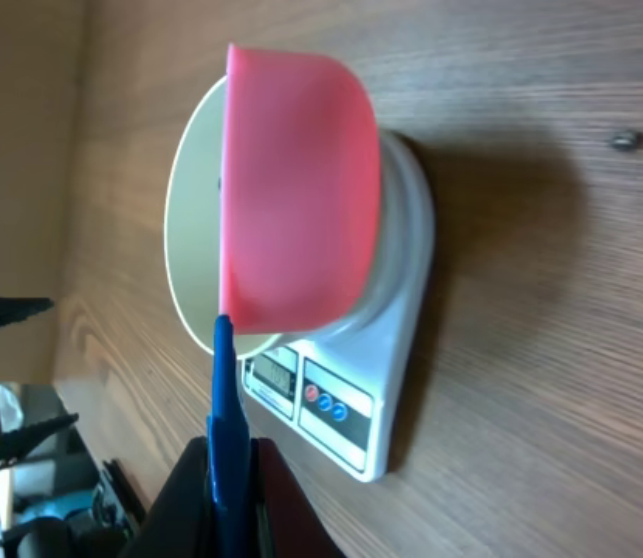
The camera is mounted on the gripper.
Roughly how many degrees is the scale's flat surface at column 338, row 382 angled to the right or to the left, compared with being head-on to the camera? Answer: 48 deg to the left
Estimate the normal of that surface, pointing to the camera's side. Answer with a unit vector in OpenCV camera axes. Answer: [-0.75, 0.07, -0.66]
